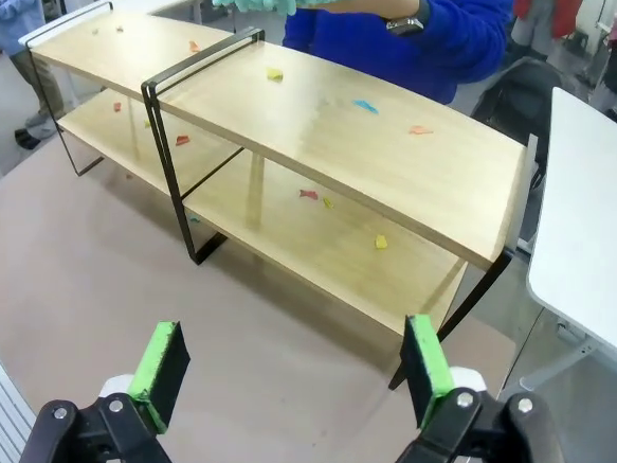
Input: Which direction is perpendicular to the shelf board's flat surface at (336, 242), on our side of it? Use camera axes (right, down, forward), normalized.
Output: [0.06, -0.63, -0.77]
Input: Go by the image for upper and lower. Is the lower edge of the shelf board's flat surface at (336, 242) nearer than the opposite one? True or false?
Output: true
